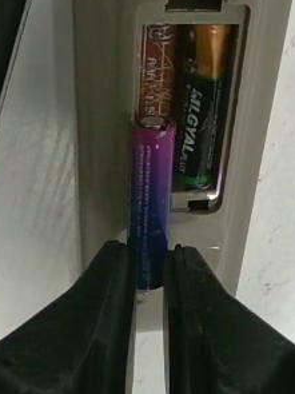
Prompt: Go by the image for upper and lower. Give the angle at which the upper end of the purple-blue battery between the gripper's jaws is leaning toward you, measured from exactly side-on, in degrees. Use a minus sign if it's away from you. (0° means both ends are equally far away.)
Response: 23

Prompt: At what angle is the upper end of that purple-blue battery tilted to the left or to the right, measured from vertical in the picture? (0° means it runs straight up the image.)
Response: right by 4 deg

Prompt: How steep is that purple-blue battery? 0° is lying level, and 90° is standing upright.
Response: 15 deg

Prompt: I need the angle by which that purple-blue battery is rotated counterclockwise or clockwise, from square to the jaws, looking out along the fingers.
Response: CW by 4 deg

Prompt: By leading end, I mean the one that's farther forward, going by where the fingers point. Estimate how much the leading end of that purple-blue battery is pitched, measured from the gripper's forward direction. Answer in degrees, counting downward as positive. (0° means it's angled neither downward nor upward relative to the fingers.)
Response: -60

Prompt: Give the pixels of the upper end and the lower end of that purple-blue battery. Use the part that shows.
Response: <156, 116> and <145, 290>

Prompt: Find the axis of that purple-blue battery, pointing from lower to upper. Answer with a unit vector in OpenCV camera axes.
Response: (0.06, -0.93, -0.37)

